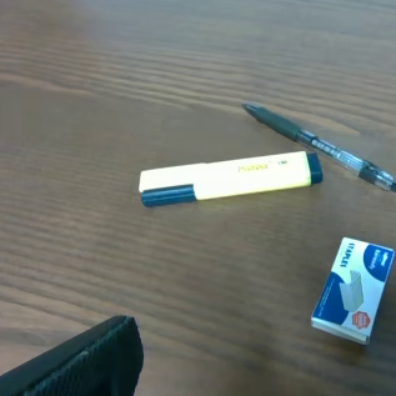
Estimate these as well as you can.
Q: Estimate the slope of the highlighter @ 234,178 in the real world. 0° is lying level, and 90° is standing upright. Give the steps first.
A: Ends: left 139,191; right 321,167
Axis, right to left (right, down, forward): (-0.98, 0.14, 0.14)
Up: (-0.21, -0.62, -0.76)
Result: 0 deg.
